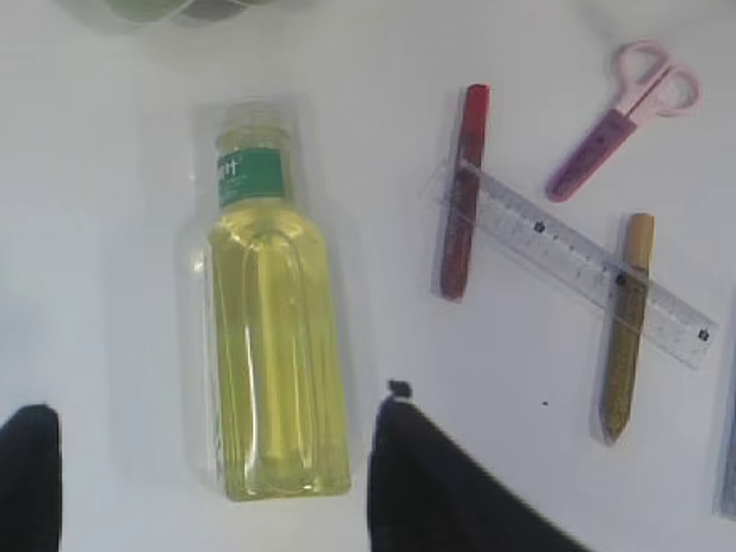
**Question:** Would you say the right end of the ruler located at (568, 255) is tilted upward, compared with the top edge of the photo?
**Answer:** no

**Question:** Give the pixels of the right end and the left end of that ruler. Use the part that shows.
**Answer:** (710, 352) and (442, 169)

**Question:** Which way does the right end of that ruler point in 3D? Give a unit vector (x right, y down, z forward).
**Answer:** [0.80, 0.60, 0.00]

